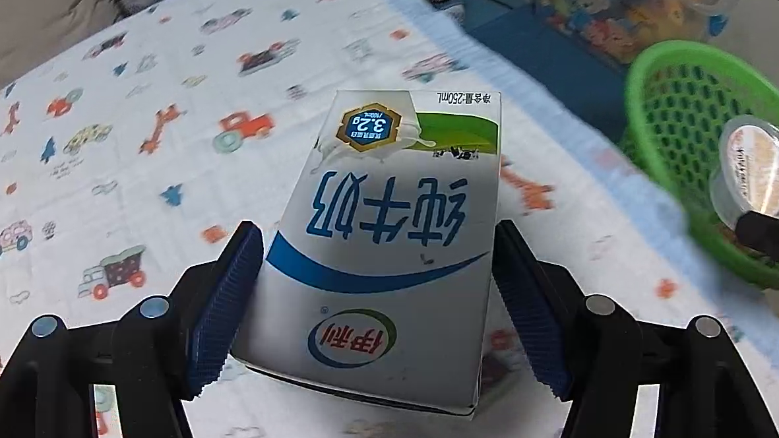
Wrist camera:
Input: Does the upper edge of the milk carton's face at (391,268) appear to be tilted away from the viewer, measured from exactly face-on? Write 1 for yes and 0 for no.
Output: 1
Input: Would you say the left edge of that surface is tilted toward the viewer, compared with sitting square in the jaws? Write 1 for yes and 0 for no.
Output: 0
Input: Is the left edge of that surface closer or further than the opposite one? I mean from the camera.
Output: Further.
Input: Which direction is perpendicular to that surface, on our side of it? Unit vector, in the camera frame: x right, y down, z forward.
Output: [-0.15, -0.54, -0.83]
